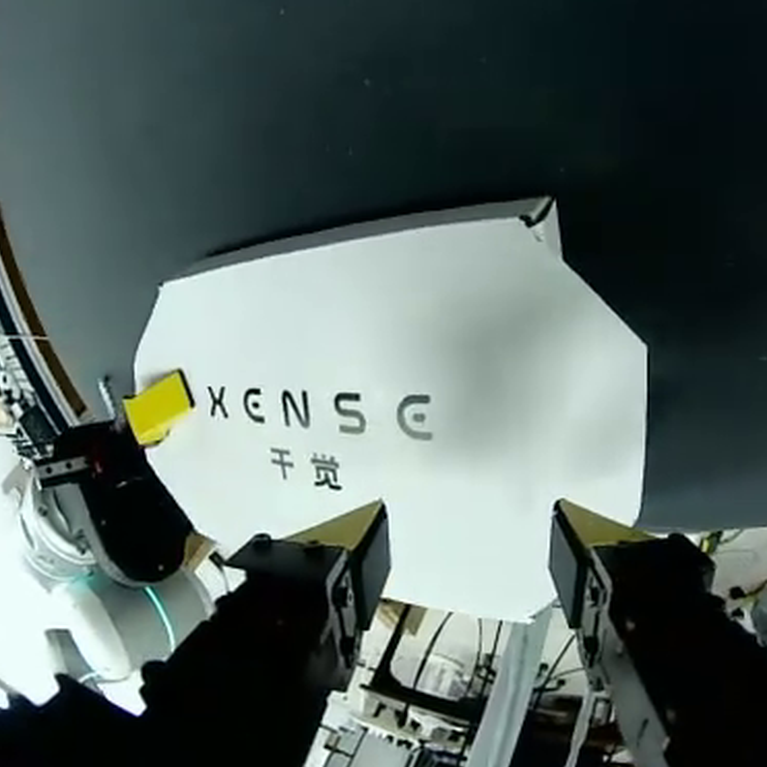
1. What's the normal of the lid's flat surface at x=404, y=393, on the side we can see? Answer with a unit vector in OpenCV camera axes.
[-0.46, 0.30, -0.84]
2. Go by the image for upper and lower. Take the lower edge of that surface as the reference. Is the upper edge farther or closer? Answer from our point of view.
Closer
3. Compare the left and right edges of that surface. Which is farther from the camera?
The left edge
